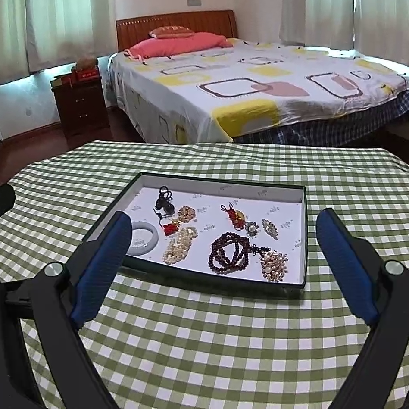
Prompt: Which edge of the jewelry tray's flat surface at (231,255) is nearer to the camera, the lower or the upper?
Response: The lower edge.

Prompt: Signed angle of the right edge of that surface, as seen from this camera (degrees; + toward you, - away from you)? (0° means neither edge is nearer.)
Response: 2

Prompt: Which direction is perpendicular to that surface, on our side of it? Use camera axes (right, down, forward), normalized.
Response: x=-0.09, y=-0.77, z=-0.63

